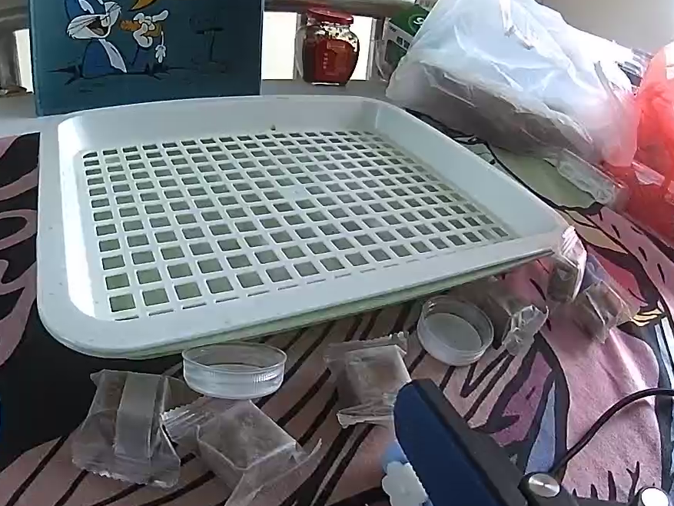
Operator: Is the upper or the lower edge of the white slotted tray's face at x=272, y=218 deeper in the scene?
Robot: upper
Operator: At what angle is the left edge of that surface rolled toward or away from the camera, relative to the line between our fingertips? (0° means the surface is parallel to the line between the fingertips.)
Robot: 0°
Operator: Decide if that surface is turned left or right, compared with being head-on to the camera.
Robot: right
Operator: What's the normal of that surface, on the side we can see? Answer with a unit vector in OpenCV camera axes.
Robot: [0.19, -0.81, -0.56]
